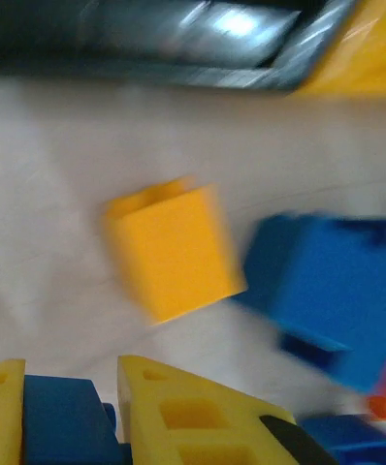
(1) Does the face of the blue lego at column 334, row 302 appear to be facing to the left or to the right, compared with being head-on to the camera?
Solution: right
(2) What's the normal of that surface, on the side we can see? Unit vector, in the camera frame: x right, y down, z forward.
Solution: x=0.41, y=0.05, z=-0.91
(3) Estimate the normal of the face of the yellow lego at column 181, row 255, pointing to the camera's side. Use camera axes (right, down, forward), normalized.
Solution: x=0.40, y=0.04, z=-0.92
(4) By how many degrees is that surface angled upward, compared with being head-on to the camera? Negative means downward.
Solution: -6
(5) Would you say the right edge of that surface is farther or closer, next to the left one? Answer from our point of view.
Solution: farther
